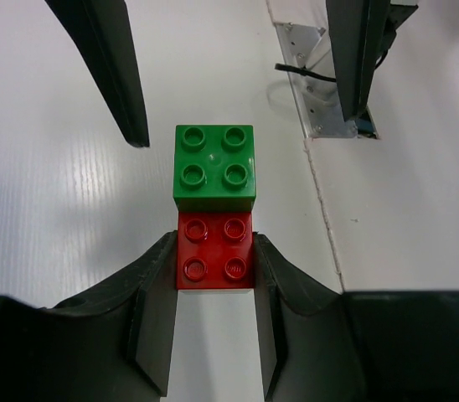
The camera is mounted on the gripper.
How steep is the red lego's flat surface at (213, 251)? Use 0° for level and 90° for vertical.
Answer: 18°
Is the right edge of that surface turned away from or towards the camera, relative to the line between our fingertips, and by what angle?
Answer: 2° away
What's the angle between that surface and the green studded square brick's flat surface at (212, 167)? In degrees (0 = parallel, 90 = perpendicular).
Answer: 5°
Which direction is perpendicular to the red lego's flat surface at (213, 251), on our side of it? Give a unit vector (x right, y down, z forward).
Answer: x=0.03, y=-0.22, z=-0.97
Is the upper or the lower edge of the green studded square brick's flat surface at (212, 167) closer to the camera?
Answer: lower
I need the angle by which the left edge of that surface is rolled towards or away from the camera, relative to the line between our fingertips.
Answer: 2° towards
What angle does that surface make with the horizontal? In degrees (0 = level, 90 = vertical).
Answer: 17°
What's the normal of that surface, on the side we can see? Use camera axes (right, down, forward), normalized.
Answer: x=0.02, y=-0.31, z=-0.95
